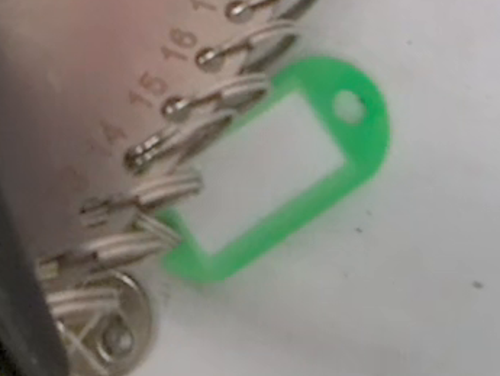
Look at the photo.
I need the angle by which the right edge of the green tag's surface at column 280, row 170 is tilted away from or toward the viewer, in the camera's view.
Away by 5 deg
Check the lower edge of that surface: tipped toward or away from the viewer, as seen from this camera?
Toward
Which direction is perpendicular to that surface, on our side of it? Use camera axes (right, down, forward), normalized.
[0.06, -0.14, -0.99]
